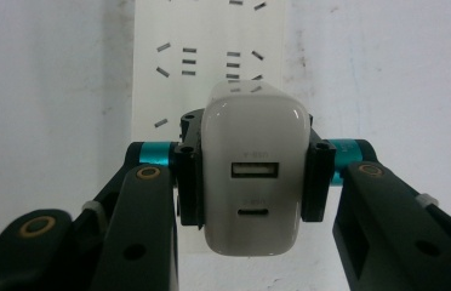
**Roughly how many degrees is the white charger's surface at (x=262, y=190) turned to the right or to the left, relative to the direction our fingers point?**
3° right

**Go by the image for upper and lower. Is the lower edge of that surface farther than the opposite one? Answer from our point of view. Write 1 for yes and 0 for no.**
1

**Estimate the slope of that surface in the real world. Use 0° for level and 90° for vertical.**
14°

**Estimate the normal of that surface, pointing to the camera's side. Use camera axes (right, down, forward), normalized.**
[0.06, 0.29, -0.95]

